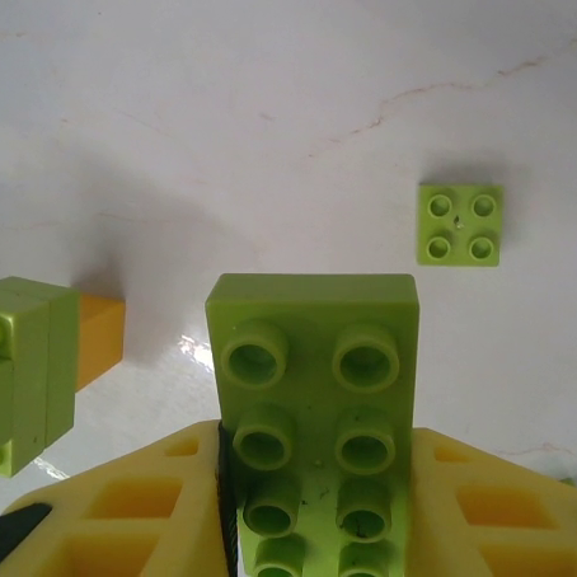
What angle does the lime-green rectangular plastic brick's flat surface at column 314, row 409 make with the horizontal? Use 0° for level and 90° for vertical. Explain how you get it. Normal (right, down, forward): (-0.13, 0.37, -0.92)
Up: (-0.20, 0.24, -0.95)
Result: 9 degrees
